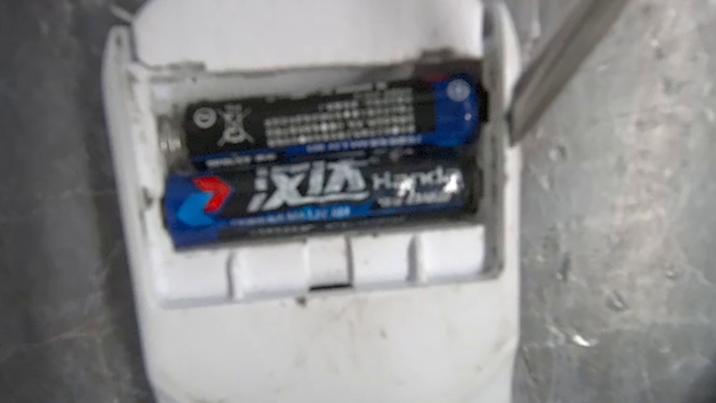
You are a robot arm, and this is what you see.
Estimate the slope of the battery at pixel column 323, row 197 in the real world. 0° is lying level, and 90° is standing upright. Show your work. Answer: Ends: right column 479, row 178; left column 164, row 215
Axis, left to right (right, down, forward): x=0.99, y=-0.11, z=0.09
Up: x=0.03, y=0.18, z=-0.98
Result: 4 degrees.
